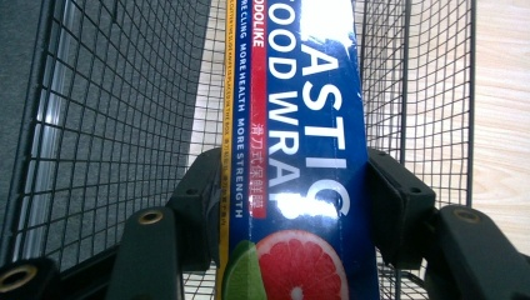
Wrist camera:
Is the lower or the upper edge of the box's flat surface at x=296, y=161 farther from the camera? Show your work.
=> Normal (right, down, forward): (0.17, -0.24, -0.96)
Result: upper
